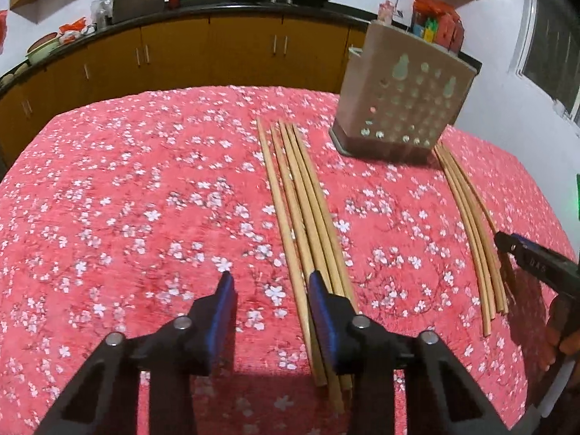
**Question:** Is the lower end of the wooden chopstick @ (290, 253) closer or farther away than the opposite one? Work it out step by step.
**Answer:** Ends: lower (320, 386); upper (258, 119)
Axis, upper to lower (right, down, forward): [0.21, 0.78, -0.59]
Result: Closer.

